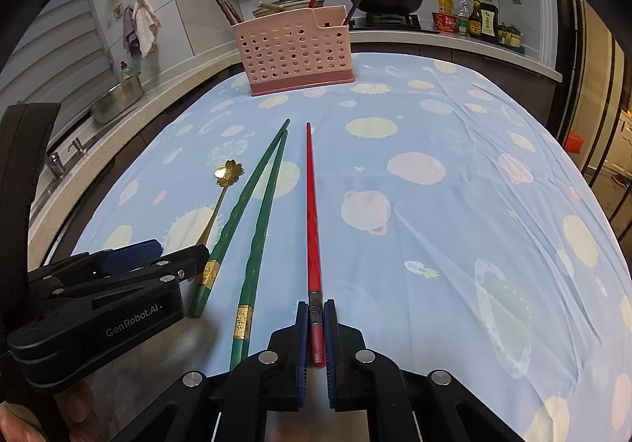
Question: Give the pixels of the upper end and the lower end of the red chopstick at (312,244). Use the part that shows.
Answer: (308,123) and (318,366)

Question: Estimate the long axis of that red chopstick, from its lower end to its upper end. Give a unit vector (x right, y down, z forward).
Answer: (-0.04, -0.73, 0.68)

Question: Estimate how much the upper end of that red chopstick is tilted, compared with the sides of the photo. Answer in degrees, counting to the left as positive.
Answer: 2

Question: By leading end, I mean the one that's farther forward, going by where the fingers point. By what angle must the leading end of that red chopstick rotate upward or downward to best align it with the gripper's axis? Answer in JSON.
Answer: {"turn": "down", "degrees": 39}

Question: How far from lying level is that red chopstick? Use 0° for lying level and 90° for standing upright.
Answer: 1 degree

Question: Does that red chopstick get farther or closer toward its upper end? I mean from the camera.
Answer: Farther

